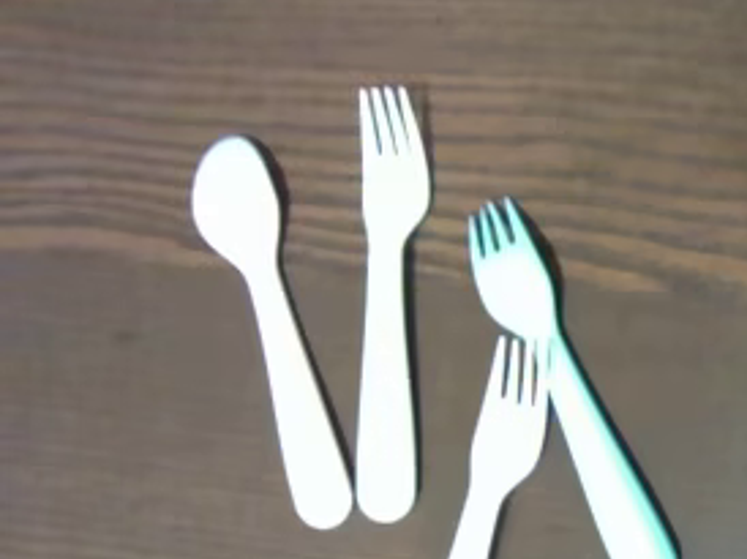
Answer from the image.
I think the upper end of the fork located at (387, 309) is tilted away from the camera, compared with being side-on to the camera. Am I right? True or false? true
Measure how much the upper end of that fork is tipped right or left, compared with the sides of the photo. right by 2°
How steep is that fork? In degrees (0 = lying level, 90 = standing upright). 0°
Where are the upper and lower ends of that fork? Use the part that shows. (395, 87) and (381, 522)
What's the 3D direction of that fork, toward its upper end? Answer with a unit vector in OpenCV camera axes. [0.07, -0.97, 0.21]
